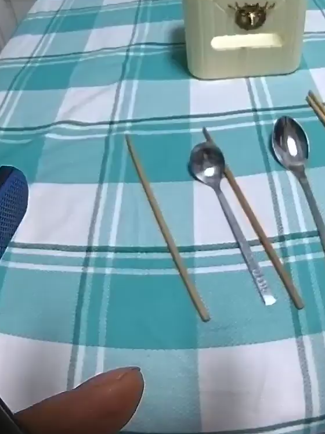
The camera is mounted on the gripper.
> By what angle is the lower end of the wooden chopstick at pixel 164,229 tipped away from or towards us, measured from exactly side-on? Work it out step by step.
Ends: lower 206,321; upper 125,134
Axis, upper to lower (right, down, forward): (0.33, 0.78, -0.53)
Result: Towards us by 33°
